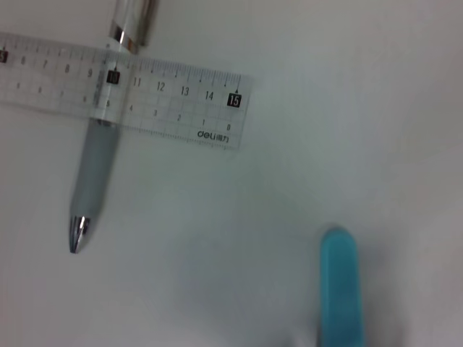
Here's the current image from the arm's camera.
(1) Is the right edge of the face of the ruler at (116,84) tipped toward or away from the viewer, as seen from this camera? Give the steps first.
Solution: Normal (right, down, forward): x=-0.18, y=-0.04, z=-0.98
Result: Toward.
